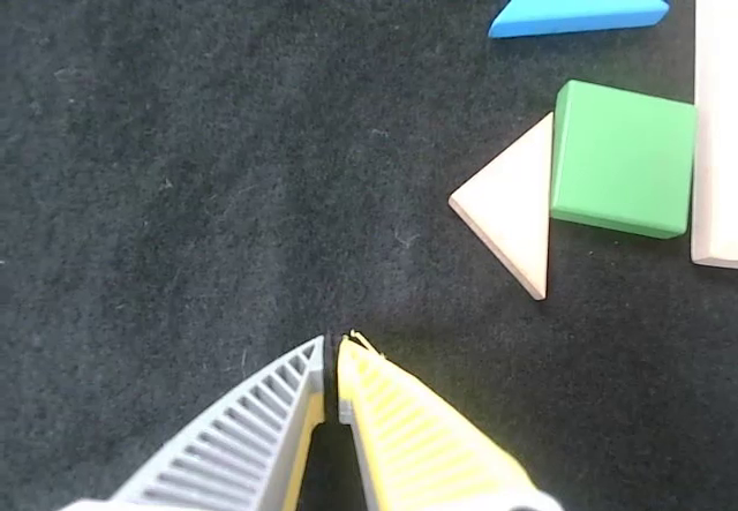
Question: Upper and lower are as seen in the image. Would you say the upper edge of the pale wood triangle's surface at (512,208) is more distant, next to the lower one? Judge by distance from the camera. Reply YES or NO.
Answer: YES

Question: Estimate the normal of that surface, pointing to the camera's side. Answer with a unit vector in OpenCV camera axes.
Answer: [0.04, -0.11, -0.99]

